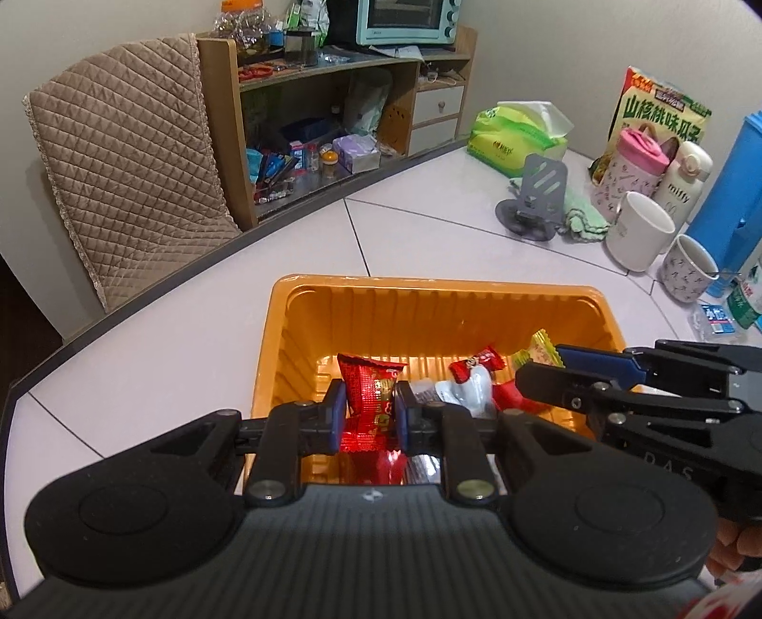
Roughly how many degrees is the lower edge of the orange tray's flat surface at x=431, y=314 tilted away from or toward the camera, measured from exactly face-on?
40 deg away

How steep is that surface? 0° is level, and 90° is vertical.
76 deg

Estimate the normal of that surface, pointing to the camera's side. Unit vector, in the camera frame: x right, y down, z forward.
[0.05, 0.62, -0.79]

